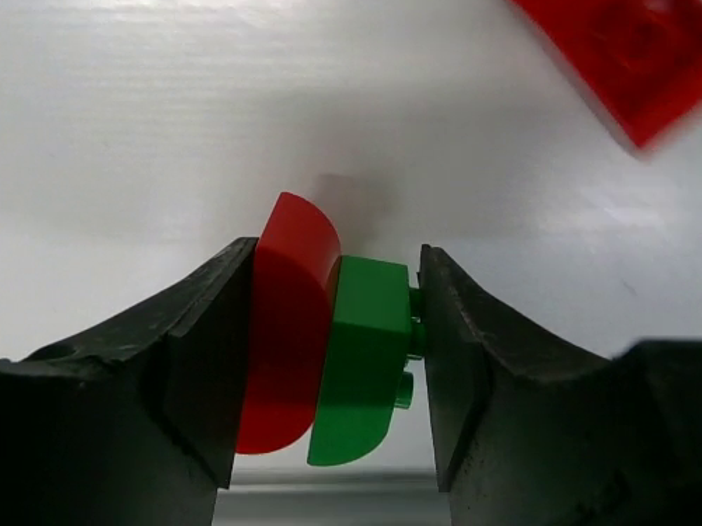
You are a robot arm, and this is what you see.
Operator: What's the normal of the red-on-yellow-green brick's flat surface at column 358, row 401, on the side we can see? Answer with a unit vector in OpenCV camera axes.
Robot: [0.01, 0.50, -0.87]
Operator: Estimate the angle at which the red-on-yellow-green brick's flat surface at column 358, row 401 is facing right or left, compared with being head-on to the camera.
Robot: Right by 2°.
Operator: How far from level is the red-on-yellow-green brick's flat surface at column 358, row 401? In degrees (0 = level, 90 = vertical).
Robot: 3°.
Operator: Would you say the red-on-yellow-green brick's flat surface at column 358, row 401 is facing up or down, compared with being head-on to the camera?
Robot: Down.
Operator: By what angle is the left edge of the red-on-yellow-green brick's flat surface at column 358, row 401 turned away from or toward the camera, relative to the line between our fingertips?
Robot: Toward the camera by 2°.
